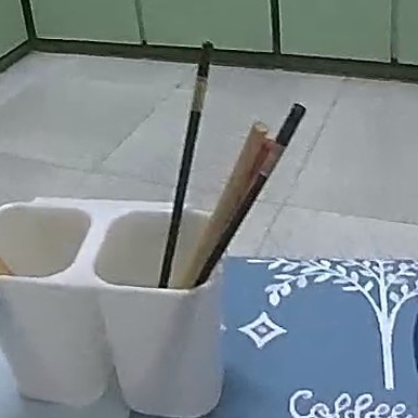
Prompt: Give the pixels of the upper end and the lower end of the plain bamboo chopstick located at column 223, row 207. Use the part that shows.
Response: column 266, row 125 and column 179, row 289

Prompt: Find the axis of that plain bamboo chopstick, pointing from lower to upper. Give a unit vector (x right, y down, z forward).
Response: (0.32, -0.63, -0.71)

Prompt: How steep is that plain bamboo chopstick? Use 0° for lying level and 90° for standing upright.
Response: 65 degrees.

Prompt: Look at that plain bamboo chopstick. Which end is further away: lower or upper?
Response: Lower.

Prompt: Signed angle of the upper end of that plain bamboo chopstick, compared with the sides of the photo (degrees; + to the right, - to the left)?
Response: 28

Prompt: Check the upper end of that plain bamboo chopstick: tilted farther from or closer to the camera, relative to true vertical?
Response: Closer.

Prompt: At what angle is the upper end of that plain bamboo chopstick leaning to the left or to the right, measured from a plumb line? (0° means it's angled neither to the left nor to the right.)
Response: 23 degrees right.

